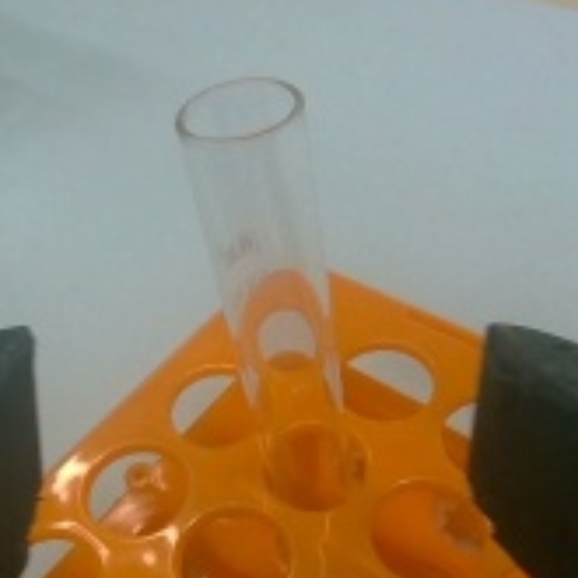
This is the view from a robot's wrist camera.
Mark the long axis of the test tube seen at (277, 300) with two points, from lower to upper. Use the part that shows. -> (323, 508) and (228, 82)
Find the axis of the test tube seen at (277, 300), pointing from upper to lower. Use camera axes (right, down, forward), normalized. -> [0.16, 0.74, 0.66]
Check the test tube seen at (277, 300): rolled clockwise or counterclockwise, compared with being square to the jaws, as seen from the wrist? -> counterclockwise
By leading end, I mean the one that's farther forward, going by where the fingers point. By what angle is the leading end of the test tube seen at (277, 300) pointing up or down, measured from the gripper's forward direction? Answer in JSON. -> {"direction": "down", "degrees": 60}
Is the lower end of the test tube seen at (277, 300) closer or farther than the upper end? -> farther
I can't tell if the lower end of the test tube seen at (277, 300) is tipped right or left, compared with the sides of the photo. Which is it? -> right
